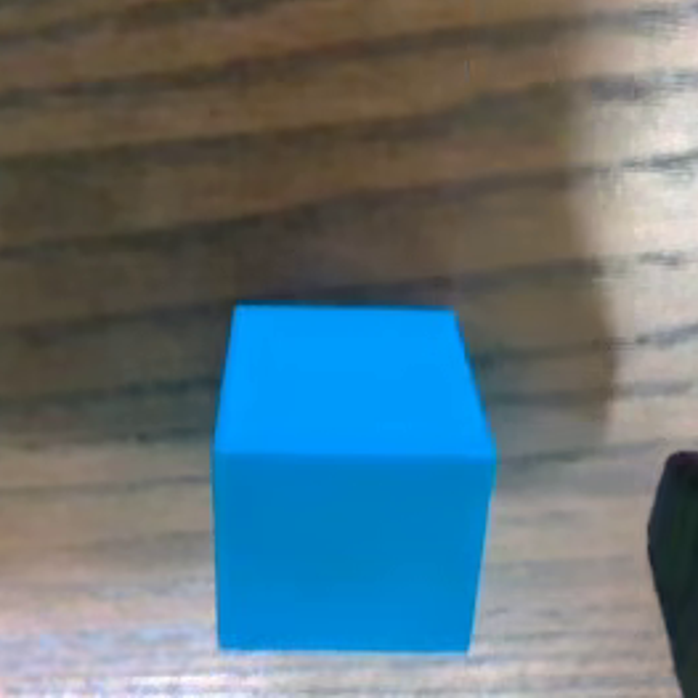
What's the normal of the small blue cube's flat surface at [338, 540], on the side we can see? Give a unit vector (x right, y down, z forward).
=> x=0.05, y=0.47, z=-0.88
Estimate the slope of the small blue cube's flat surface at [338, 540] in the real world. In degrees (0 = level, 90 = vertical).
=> 3 degrees
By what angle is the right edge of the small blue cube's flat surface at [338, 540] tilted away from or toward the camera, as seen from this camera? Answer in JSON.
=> {"direction": "away", "degrees": 2}
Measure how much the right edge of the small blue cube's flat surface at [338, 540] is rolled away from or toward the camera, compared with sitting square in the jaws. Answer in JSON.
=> {"direction": "none", "degrees": 0}
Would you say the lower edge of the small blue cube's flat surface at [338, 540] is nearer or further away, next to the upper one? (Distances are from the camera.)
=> further away
